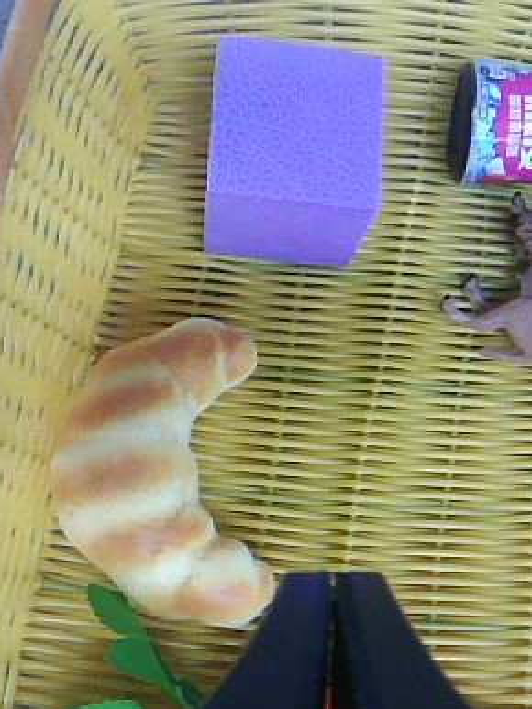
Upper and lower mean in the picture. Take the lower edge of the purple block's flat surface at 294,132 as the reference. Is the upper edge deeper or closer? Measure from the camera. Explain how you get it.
Normal (right, down, forward): x=0.06, y=-0.28, z=-0.96
Result: Deeper
